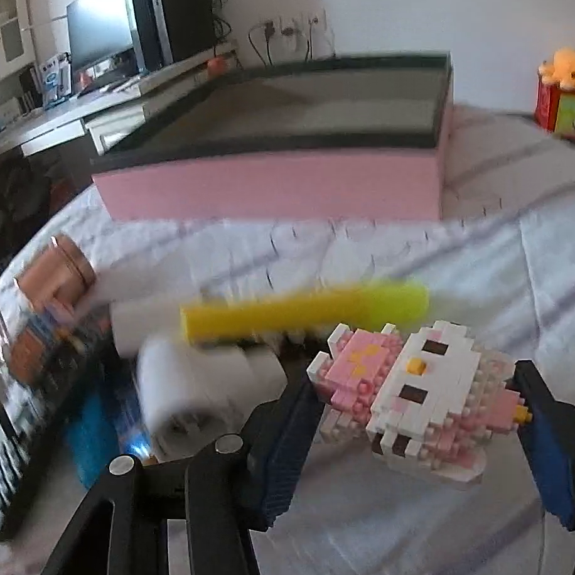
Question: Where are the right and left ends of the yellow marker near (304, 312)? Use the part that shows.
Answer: (428, 298) and (181, 324)

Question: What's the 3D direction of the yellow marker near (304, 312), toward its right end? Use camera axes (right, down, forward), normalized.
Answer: x=0.98, y=-0.08, z=0.20

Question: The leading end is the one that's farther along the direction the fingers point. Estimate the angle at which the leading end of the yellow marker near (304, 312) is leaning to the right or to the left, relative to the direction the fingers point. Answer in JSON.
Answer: {"direction": "right", "degrees": 60}

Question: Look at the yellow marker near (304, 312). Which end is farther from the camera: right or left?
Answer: The right end.

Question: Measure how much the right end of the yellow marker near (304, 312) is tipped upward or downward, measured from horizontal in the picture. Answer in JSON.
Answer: {"direction": "up", "degrees": 6}

